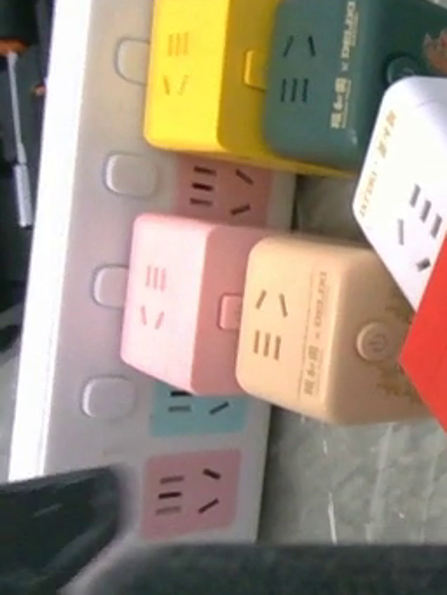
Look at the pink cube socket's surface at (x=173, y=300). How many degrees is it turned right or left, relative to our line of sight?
68 degrees left.
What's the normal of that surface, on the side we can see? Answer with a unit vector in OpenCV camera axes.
[-0.91, -0.05, -0.42]
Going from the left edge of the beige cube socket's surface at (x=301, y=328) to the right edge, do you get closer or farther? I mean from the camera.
Closer.
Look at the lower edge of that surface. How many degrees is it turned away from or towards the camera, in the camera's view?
3 degrees towards the camera.
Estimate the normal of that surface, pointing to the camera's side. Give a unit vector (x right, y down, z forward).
[-0.90, -0.05, -0.44]
